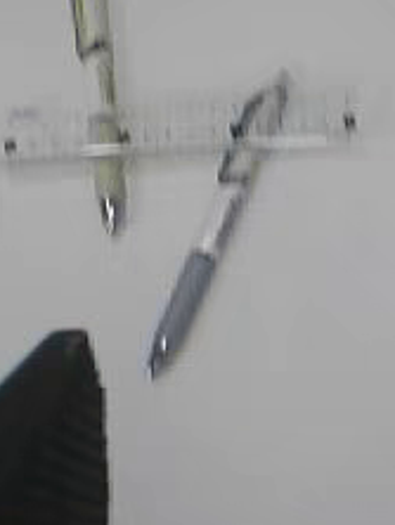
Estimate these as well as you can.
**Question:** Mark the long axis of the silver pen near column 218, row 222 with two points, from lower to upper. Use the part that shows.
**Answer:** column 154, row 379 and column 278, row 70

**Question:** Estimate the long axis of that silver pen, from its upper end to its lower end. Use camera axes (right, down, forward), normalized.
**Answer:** [-0.36, 0.91, -0.21]

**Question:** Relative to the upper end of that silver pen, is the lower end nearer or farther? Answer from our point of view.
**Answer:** nearer

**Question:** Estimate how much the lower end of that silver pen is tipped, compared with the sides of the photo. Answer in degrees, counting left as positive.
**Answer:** 22

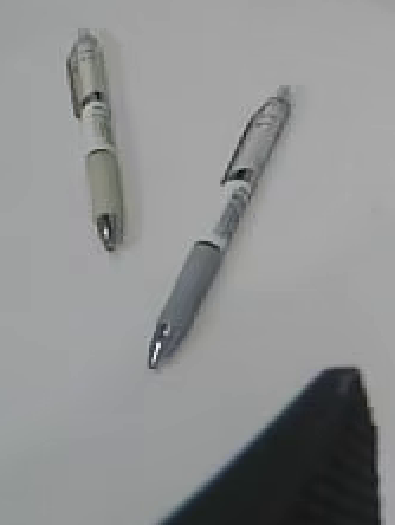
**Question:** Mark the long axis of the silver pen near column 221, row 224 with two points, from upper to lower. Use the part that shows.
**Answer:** column 284, row 86 and column 154, row 369

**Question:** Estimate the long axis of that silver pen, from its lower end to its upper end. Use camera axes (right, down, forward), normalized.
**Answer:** [0.34, -0.81, 0.48]

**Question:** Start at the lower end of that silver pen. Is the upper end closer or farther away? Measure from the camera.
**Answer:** farther away

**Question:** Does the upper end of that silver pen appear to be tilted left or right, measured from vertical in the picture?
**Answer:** right

